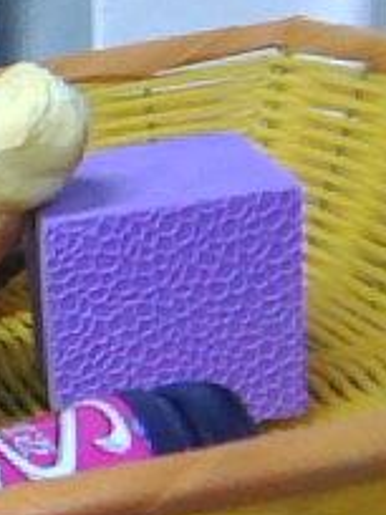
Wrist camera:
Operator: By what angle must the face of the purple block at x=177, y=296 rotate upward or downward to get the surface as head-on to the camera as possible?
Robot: Turn it 20° upward
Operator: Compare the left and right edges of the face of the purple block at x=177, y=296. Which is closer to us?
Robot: The left edge
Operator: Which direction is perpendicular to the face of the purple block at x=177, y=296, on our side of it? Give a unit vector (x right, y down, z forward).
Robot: (0.22, 0.30, -0.93)
